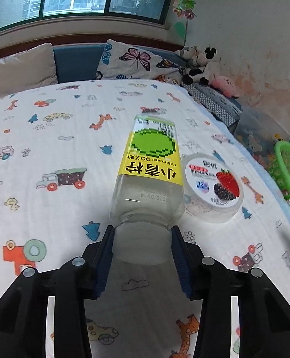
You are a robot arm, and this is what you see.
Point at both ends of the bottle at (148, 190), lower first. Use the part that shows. (138, 264) and (158, 115)
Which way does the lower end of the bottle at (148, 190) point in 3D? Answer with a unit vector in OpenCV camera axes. x=-0.12, y=0.75, z=-0.65
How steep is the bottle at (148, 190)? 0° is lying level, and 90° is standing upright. 1 degree
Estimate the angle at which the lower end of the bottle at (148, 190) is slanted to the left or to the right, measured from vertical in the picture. 8 degrees left
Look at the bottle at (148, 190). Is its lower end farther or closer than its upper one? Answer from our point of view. closer
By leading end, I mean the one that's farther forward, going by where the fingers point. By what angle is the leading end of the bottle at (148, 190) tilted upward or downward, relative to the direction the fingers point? 37 degrees up
